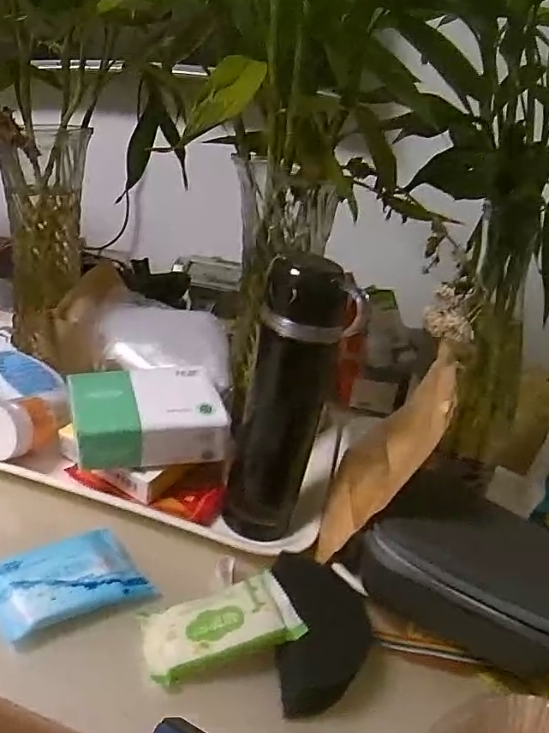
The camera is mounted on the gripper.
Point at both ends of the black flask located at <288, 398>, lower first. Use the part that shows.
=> <249, 538> and <317, 256>
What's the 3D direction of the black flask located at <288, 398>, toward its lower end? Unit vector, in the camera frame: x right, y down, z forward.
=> x=-0.22, y=0.88, z=0.42
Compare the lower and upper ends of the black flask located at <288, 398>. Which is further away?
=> lower
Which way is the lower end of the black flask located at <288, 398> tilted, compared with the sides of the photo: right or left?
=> left
